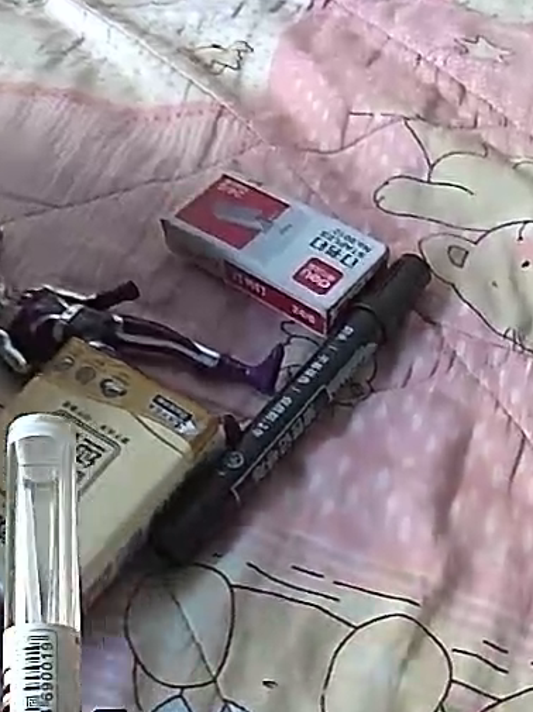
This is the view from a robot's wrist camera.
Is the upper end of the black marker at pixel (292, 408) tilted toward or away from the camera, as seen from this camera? away
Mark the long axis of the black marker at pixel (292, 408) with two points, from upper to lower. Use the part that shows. (420, 257) and (159, 557)
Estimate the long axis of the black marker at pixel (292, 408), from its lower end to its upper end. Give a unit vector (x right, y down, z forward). [0.58, -0.62, 0.52]
